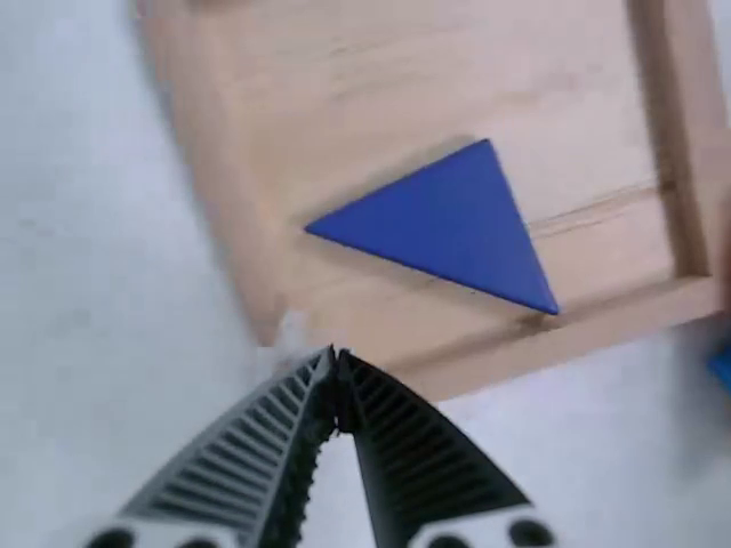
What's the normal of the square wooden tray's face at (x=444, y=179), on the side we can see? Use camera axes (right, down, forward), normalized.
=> x=-0.03, y=0.20, z=-0.98
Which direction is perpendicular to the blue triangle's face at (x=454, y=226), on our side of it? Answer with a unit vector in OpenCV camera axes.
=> x=-0.01, y=0.17, z=-0.98
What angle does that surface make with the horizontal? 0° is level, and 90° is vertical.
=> 1°
